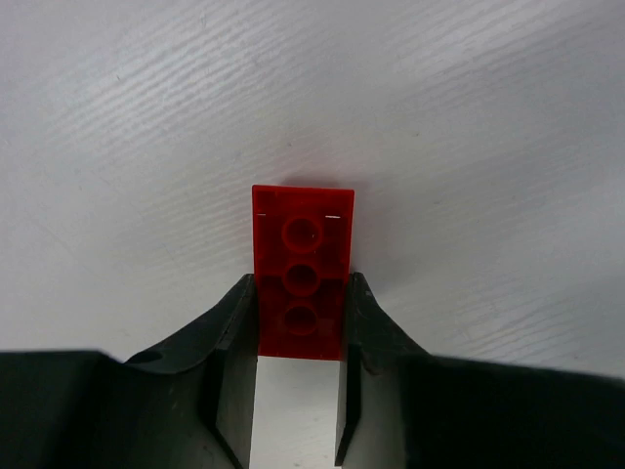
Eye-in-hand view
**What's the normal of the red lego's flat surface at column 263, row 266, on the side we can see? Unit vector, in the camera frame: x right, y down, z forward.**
[-0.03, 0.23, -0.97]

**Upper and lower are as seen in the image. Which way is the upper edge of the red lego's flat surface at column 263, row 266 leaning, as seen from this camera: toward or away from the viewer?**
toward

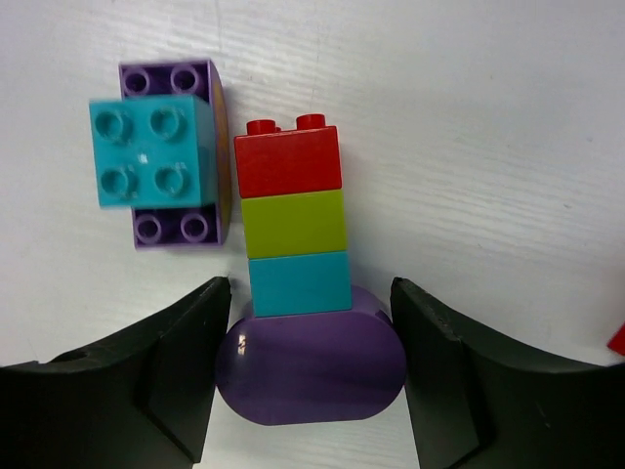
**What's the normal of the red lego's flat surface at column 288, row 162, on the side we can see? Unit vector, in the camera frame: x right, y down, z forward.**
[-0.02, 0.09, -1.00]

